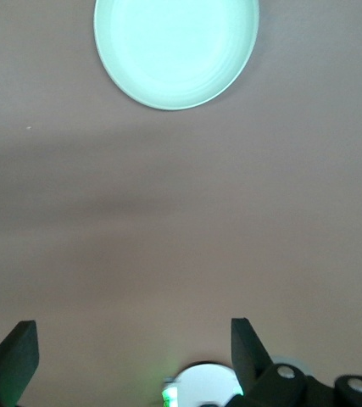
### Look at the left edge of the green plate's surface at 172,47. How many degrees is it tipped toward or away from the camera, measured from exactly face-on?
1 deg away from the camera

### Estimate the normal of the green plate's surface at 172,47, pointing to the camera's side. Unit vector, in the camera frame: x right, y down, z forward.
x=0.00, y=0.31, z=-0.95

